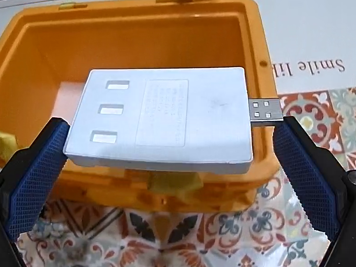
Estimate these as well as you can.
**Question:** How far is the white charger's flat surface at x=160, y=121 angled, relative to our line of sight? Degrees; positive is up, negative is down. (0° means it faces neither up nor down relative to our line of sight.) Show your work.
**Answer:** Normal (right, down, forward): x=-0.07, y=-0.42, z=-0.90
Result: 28

